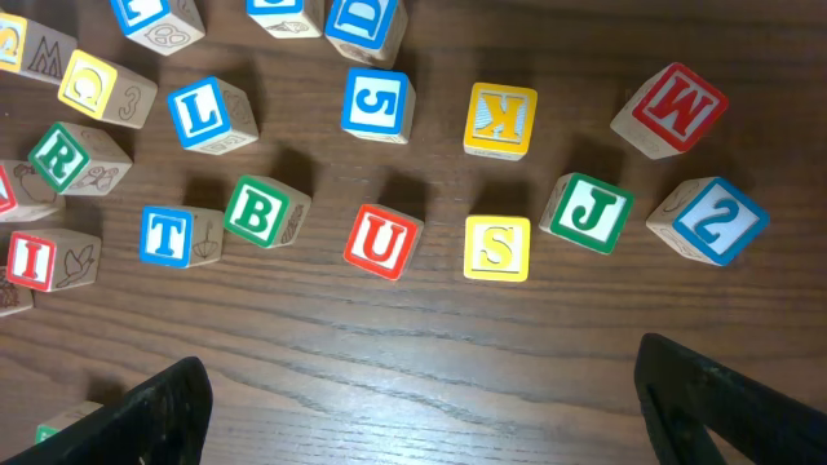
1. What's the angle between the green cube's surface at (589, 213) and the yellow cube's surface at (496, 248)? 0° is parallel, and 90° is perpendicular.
1°
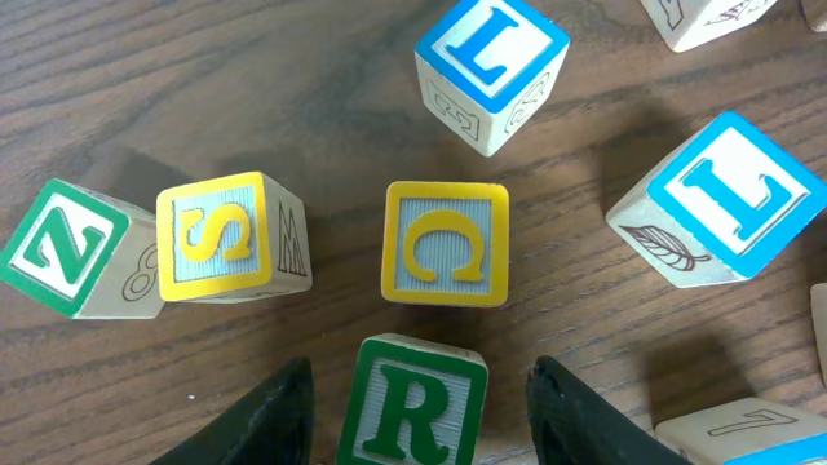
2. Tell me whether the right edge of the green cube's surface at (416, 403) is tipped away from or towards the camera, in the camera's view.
towards
